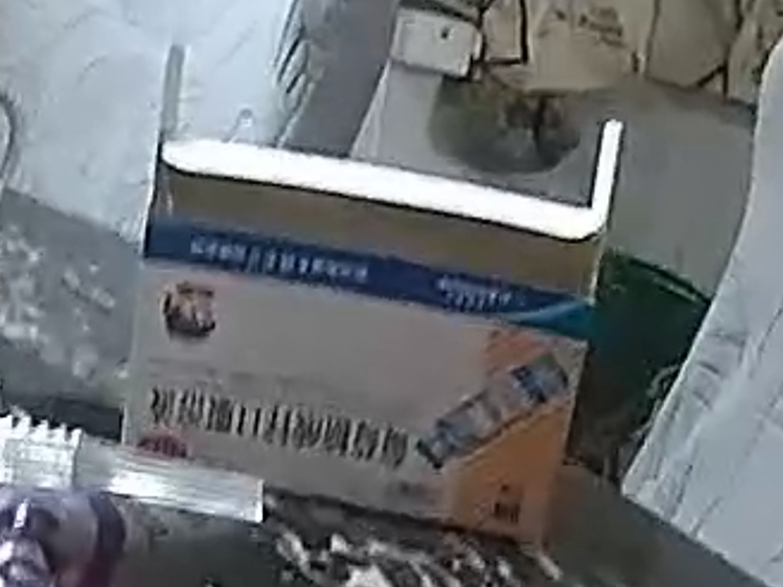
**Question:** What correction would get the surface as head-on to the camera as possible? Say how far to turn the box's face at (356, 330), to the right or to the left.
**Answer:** Turn it 3° right

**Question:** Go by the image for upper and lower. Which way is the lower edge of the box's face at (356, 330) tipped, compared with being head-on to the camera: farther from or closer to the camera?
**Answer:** Farther

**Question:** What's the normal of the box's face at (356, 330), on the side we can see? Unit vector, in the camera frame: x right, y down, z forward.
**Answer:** [-0.02, 0.15, -0.99]

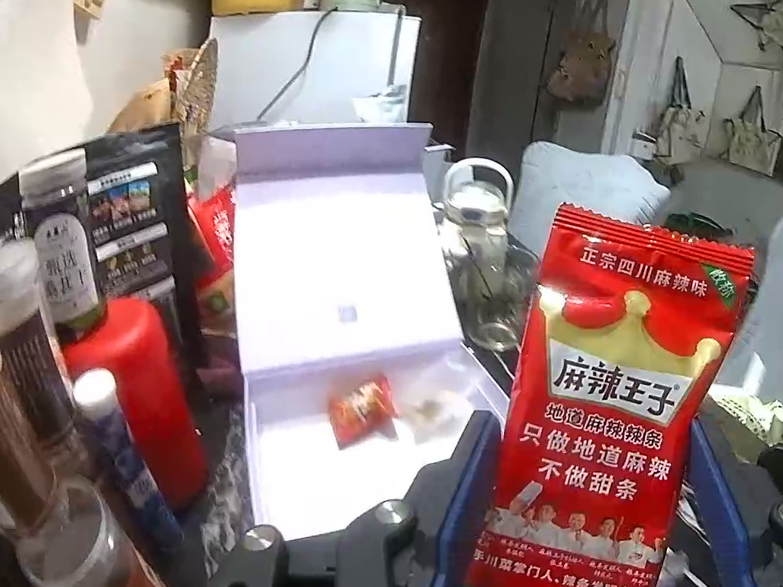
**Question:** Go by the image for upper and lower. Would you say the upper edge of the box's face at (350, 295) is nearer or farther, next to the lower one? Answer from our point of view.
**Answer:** Farther

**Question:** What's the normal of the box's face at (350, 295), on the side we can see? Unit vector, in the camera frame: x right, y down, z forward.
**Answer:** [0.15, -0.42, -0.90]

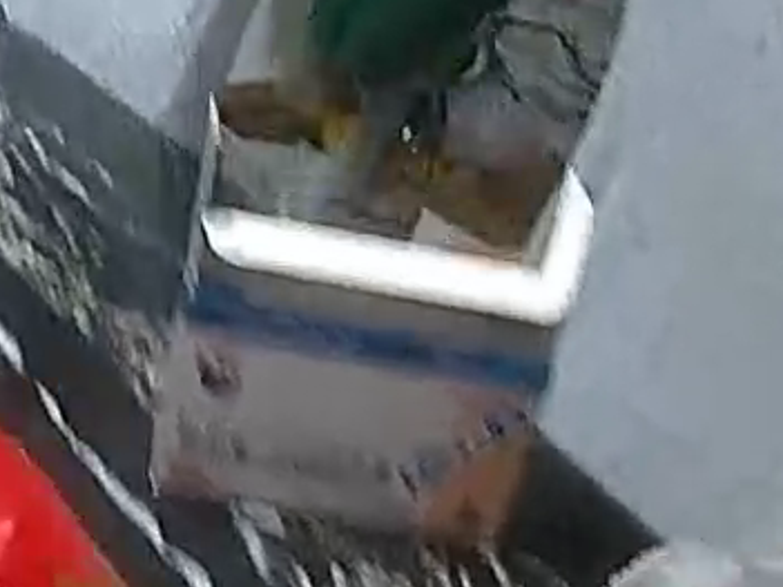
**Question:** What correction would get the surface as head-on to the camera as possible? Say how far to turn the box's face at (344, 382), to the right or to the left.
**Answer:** Turn it 4° left

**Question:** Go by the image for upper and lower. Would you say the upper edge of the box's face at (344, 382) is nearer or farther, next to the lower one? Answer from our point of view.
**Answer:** Nearer

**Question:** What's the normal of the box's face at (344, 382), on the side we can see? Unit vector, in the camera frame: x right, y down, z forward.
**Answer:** [0.09, 0.44, -0.89]

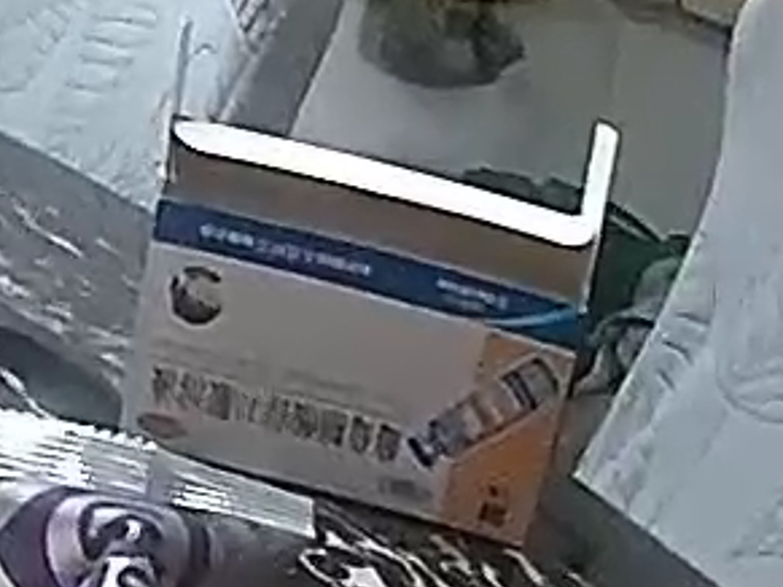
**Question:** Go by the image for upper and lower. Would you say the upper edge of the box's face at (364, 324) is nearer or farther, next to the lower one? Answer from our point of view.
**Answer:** Nearer

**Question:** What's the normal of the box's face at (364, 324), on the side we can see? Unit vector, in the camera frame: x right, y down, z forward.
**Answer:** [0.02, 0.19, -0.98]

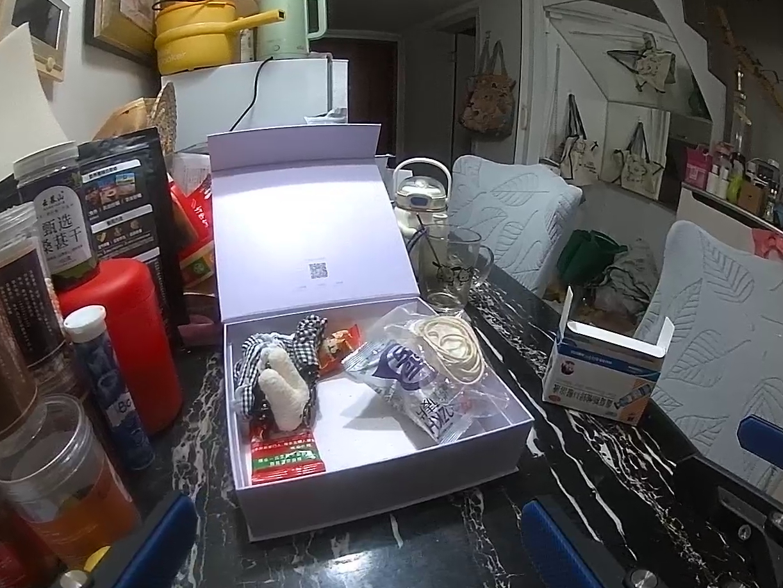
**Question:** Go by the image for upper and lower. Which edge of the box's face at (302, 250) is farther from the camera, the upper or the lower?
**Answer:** Upper

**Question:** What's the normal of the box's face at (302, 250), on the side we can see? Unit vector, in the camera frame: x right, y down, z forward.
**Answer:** [0.27, -0.44, -0.86]

